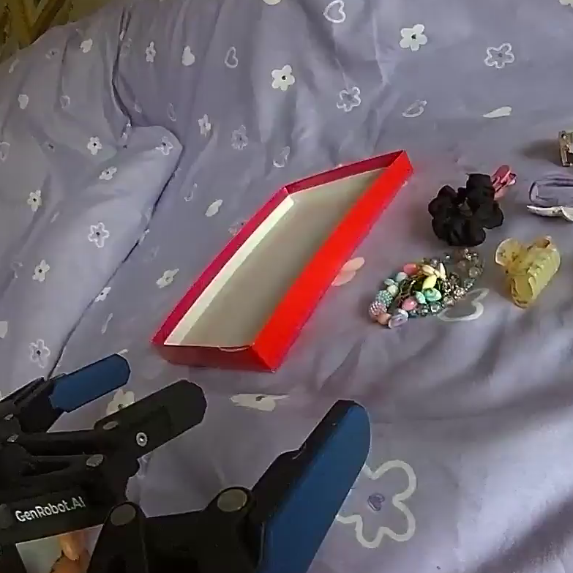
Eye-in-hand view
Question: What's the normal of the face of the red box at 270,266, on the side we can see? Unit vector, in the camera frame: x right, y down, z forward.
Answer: x=-0.56, y=-0.71, z=-0.43

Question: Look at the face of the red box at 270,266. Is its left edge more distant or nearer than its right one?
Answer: More distant.

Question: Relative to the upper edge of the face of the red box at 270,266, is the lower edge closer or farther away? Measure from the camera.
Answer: Closer.

